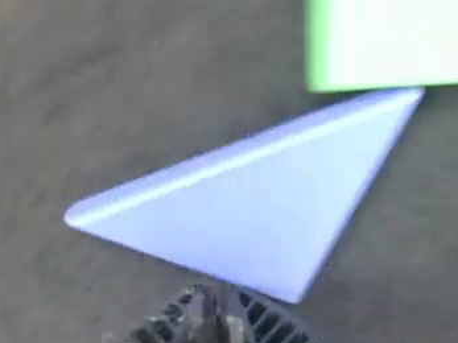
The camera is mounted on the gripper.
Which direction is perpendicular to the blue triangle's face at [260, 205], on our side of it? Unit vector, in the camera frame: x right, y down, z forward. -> (0.01, 0.36, -0.93)
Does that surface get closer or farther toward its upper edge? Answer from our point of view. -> closer
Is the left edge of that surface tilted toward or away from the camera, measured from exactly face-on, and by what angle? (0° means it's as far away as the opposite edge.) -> 3° toward the camera
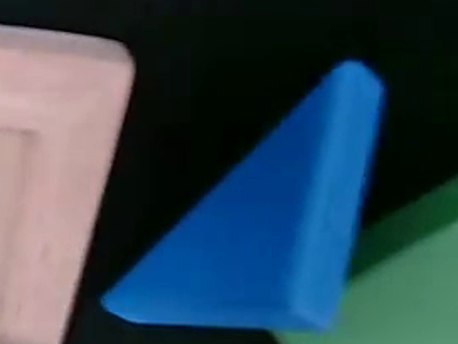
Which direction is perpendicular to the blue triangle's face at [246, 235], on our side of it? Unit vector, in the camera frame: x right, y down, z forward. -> (-0.69, -0.42, -0.58)
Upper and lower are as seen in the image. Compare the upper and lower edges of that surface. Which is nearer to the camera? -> the lower edge
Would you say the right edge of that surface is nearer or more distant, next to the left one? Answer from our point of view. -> nearer
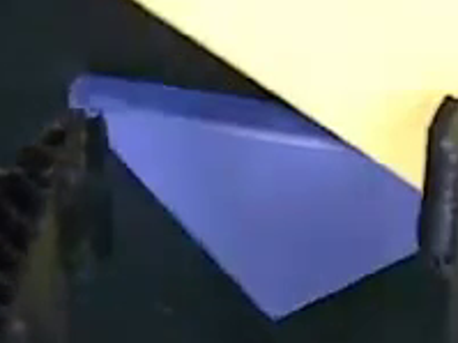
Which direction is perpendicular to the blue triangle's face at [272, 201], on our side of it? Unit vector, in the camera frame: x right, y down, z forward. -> (-0.09, 0.58, -0.81)
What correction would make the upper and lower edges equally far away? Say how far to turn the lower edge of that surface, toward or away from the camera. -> turn it 37° toward the camera
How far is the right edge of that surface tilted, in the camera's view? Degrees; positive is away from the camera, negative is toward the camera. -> -4
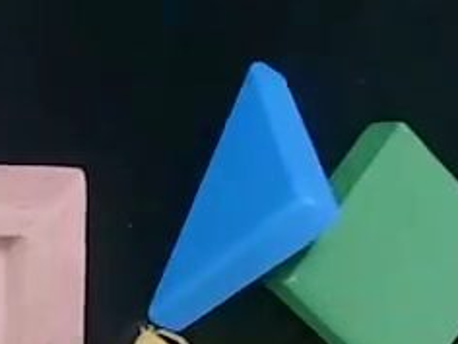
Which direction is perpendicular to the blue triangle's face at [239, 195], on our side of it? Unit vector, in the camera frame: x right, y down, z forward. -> (-0.59, -0.39, -0.71)
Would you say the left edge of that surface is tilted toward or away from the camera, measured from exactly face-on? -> away from the camera
